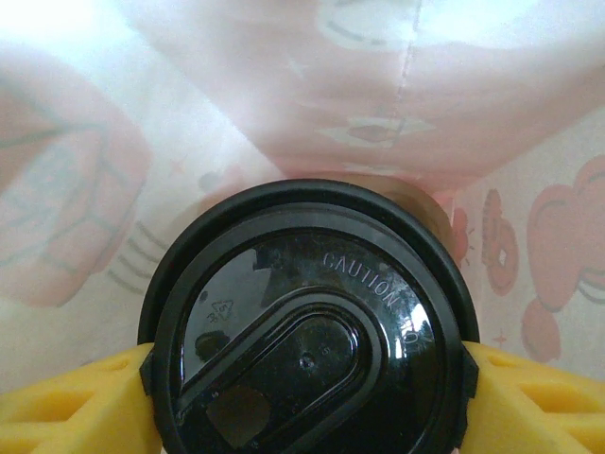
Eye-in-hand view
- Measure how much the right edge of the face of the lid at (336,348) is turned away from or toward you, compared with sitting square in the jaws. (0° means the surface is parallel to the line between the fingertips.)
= toward by 1 degree
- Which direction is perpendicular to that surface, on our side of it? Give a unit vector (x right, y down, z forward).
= (-0.03, -0.10, -0.99)
